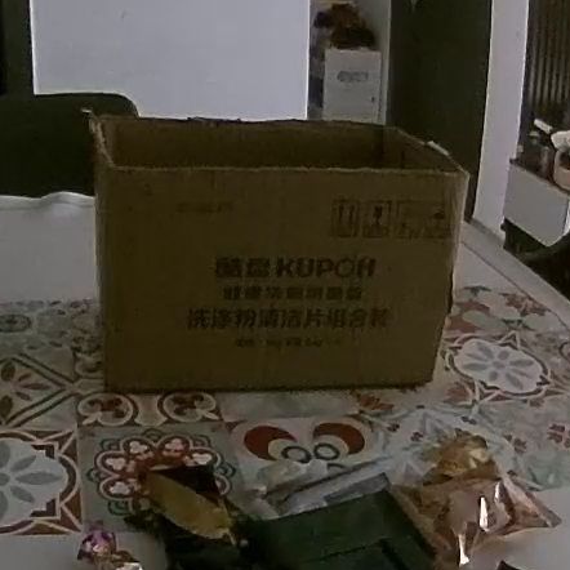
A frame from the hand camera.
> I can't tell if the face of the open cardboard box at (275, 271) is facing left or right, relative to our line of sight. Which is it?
right
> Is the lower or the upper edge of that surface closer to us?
upper
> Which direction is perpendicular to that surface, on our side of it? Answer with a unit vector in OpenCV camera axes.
[0.22, 0.41, -0.88]
